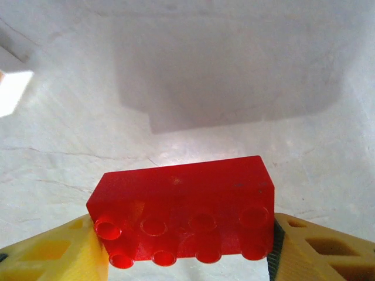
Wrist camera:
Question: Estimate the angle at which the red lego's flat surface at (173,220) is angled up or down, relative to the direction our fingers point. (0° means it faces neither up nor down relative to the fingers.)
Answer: up by 5 degrees

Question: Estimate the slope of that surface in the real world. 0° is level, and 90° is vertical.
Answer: 2 degrees

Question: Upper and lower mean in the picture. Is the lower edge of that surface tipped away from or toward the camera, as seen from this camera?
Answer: away

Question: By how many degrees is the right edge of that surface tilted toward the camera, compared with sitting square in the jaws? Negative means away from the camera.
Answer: 1

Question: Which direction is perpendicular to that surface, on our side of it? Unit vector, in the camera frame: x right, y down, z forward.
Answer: (-0.02, 0.35, -0.93)

